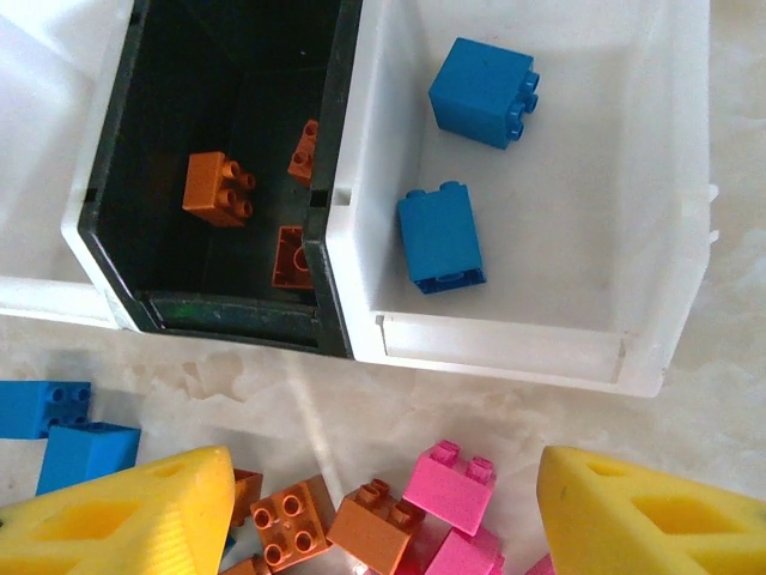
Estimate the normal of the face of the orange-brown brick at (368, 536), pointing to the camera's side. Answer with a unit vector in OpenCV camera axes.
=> [-0.28, -0.23, -0.93]
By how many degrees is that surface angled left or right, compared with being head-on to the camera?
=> left by 19 deg
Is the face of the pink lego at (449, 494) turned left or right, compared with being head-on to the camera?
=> left
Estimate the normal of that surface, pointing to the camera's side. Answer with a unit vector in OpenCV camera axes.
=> [-0.27, -0.24, -0.93]
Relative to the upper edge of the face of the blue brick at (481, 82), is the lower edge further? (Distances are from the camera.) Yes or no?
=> no
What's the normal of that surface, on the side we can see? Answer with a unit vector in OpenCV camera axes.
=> [-0.25, -0.20, -0.95]
